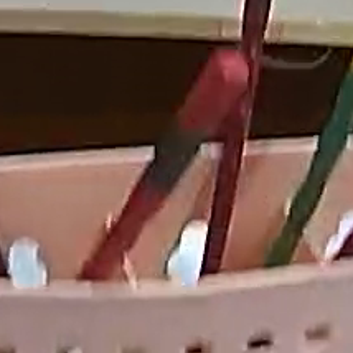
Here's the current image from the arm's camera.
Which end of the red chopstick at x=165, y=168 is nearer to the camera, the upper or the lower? Upper.
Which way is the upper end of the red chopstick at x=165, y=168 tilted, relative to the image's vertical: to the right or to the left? Right.
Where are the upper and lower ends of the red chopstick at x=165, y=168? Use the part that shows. x=240, y=52 and x=87, y=282
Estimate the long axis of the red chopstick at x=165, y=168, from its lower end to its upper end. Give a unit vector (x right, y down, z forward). x=0.41, y=-0.60, z=-0.68
